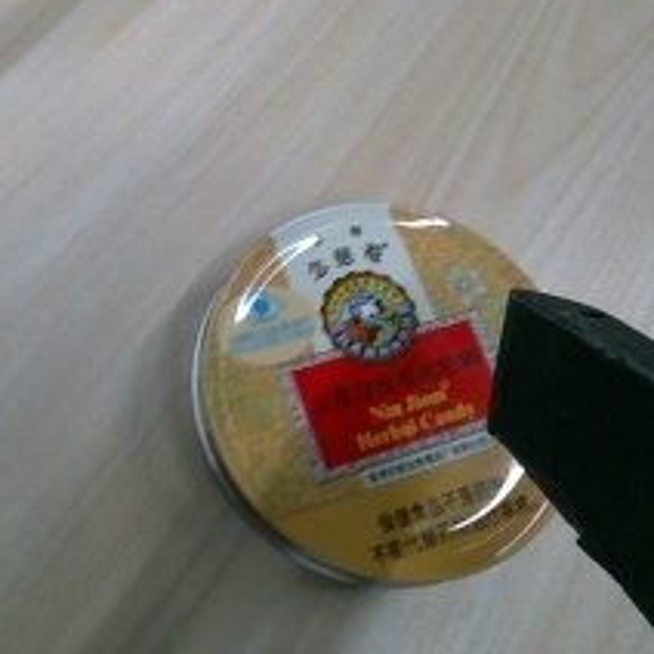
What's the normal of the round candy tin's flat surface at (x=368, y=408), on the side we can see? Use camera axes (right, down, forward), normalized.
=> x=0.25, y=-0.30, z=-0.92
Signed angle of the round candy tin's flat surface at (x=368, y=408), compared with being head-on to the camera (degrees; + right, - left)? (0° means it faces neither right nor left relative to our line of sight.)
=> 18
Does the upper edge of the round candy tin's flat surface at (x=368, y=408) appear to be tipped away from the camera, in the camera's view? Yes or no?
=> Yes
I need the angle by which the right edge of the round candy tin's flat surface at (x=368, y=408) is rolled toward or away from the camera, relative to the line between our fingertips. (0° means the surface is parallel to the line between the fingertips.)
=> Away by 3 degrees
